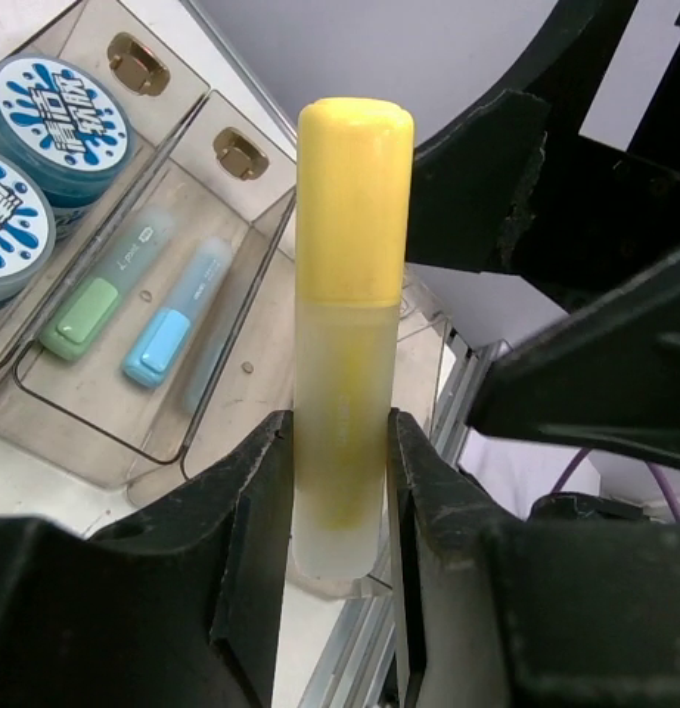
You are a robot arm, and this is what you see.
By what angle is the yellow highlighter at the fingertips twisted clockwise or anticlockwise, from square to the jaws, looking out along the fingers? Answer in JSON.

{"direction": "clockwise", "degrees": 3}

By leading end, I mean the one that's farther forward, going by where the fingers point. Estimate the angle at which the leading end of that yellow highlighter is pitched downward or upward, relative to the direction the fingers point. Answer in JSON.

{"direction": "up", "degrees": 61}

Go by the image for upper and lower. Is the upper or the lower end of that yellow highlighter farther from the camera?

the lower end

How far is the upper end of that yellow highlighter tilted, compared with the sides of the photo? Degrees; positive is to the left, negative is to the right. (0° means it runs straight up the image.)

-2

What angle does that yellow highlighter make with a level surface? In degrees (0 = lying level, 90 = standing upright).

36°

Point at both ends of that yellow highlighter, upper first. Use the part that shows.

353,98 and 336,578

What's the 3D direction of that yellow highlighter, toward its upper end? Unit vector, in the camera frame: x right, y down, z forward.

x=0.03, y=-0.93, z=-0.37

